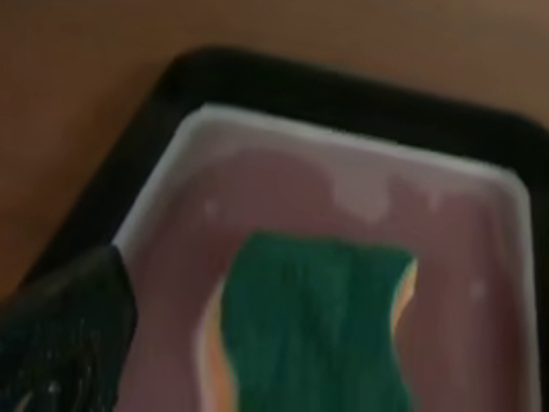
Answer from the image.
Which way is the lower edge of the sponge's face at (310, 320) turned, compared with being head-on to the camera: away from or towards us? towards us
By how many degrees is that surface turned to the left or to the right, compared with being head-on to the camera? to the right by 4°
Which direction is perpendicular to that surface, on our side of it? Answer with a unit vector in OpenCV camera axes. (0.03, -0.61, -0.79)
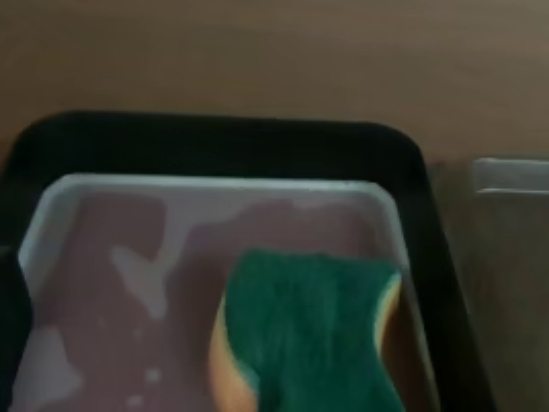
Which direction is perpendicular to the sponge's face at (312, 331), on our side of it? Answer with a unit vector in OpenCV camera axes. (0.08, -0.69, -0.72)
